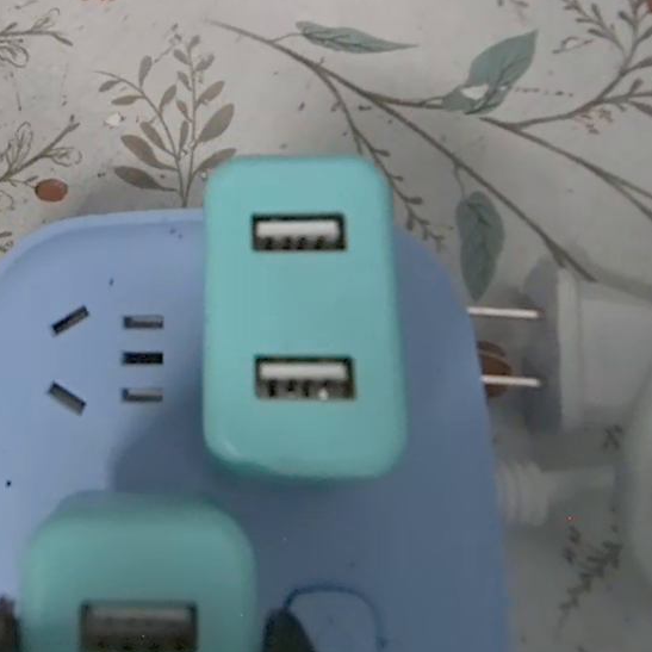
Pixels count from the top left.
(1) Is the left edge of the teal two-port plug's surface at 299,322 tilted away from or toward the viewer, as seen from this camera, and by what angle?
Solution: Toward by 4°.
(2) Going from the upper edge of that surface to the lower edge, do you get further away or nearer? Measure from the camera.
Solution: Nearer.
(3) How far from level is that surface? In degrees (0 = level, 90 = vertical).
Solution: 2°.
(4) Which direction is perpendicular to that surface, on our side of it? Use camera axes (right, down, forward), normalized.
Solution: [0.10, -0.17, -0.98]
